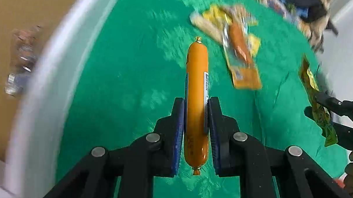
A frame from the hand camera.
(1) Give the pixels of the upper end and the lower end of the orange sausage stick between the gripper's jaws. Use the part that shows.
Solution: (197, 37) and (195, 175)
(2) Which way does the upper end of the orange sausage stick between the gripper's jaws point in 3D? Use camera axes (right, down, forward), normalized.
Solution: (0.05, -0.96, 0.29)
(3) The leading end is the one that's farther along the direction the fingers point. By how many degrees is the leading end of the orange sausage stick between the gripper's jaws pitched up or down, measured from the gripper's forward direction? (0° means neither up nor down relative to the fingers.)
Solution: 45° up
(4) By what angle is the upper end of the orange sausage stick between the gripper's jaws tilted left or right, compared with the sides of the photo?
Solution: 1° right
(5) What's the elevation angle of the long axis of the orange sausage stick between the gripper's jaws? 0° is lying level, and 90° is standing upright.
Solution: 9°
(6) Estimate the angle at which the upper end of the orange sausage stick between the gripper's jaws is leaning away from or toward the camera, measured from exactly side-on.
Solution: 17° away
